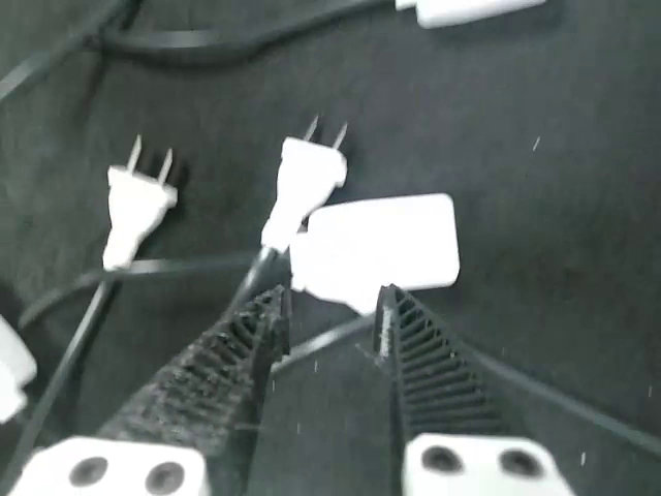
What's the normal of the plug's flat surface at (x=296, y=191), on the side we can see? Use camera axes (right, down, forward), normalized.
x=-0.03, y=0.01, z=-1.00
